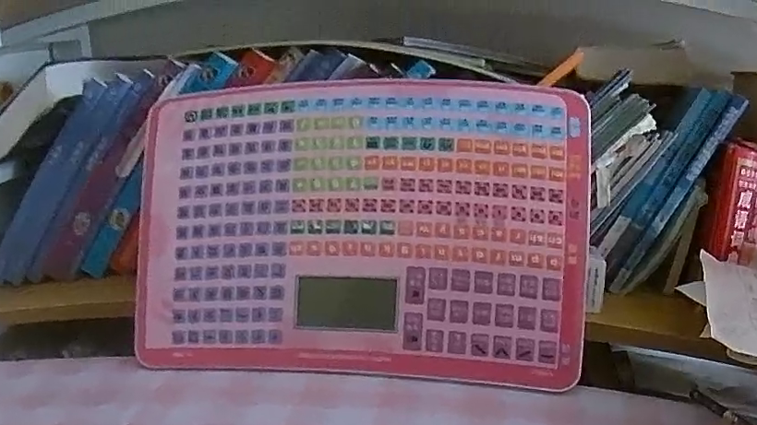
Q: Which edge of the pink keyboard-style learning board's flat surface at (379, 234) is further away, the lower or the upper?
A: the upper edge
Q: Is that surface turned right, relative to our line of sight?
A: no
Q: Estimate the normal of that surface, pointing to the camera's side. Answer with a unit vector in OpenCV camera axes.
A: x=-0.16, y=-0.22, z=-0.96
